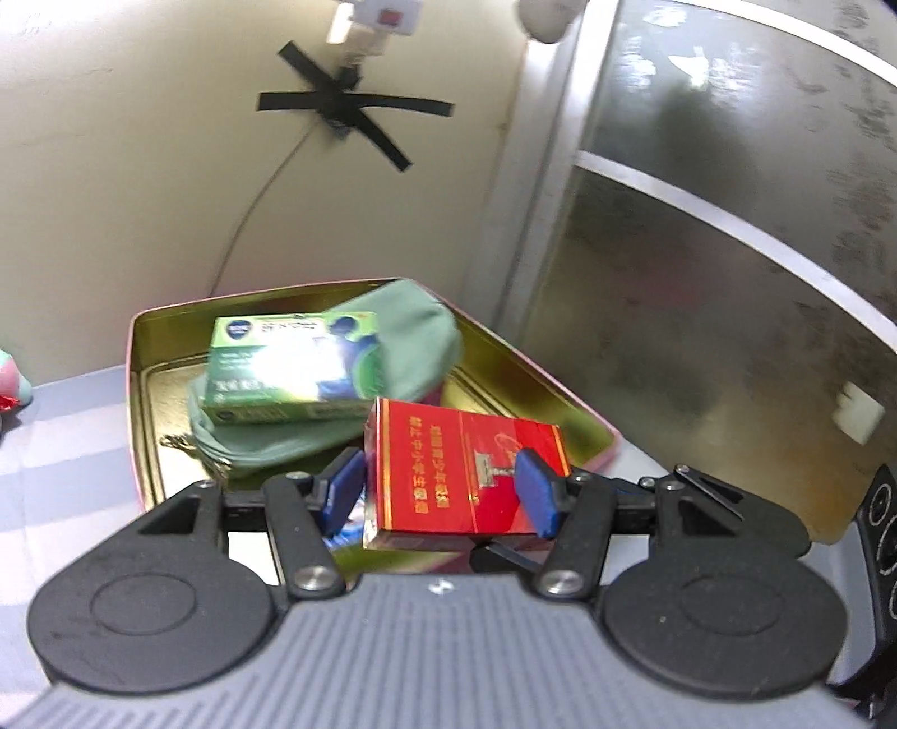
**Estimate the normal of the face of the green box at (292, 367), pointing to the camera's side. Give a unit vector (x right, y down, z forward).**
x=0.18, y=-0.57, z=-0.80

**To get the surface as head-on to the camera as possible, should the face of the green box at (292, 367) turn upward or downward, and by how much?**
turn it 35 deg downward

